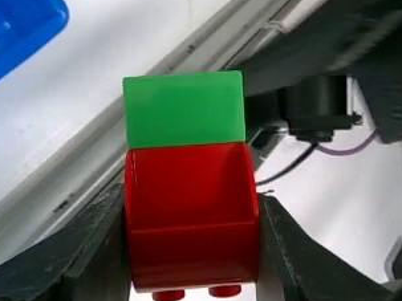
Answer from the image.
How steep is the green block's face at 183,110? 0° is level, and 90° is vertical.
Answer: 42°
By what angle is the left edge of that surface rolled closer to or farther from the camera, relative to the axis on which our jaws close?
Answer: 3° closer
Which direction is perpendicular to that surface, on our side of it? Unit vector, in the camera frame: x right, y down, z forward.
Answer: x=0.02, y=0.07, z=-1.00
